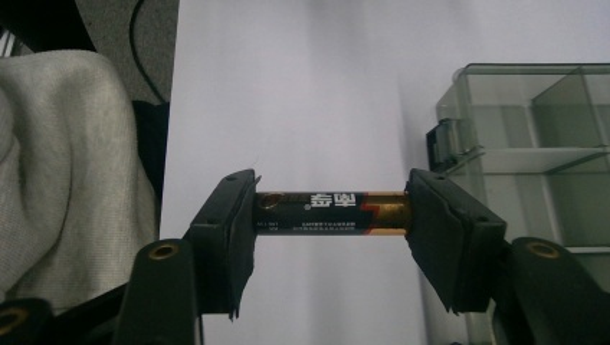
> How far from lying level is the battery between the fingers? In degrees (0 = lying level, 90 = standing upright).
1°
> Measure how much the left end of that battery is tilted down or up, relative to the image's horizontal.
0°
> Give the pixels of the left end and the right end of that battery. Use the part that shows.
(253,214) and (410,214)
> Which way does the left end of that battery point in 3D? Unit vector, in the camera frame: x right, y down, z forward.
[-1.00, 0.00, -0.04]
